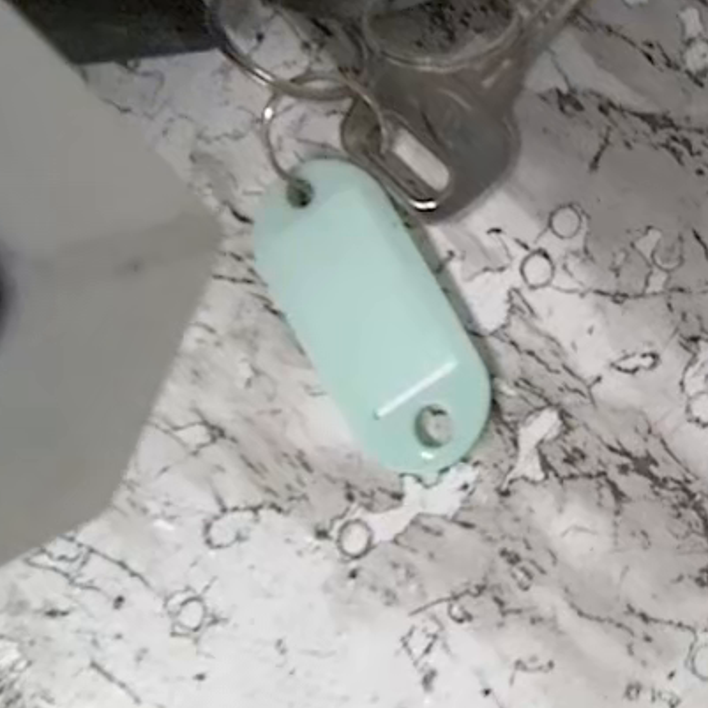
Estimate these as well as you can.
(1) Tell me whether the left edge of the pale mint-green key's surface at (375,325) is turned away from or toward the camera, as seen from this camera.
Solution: Away
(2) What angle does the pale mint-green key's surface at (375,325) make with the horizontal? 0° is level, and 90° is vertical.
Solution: 6 deg
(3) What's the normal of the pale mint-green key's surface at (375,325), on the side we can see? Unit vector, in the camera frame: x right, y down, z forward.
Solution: x=-0.36, y=-0.05, z=-0.93
